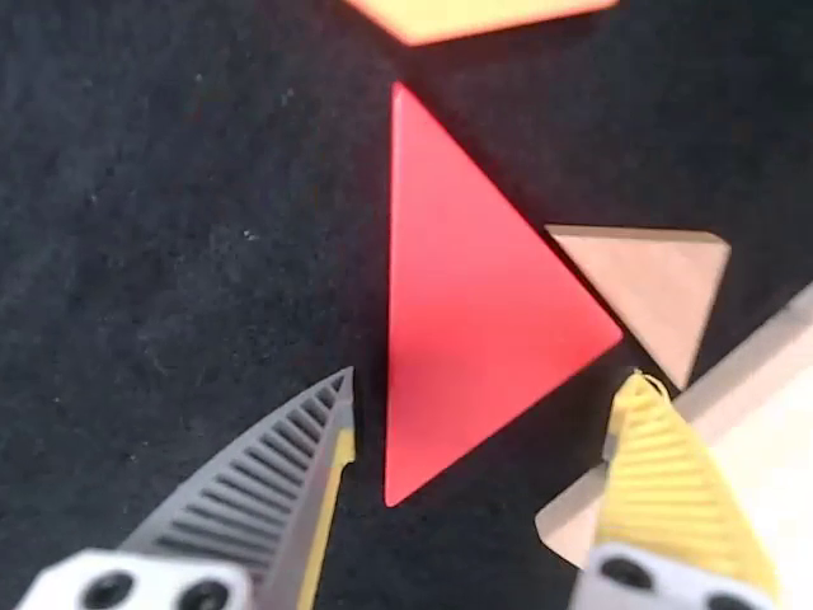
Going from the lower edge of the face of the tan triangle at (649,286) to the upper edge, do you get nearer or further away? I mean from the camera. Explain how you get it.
Normal (right, down, forward): (0.01, 0.45, -0.89)
Result: nearer
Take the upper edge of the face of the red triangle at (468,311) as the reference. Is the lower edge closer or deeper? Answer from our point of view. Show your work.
Normal (right, down, forward): (0.03, 0.42, -0.91)
Result: deeper
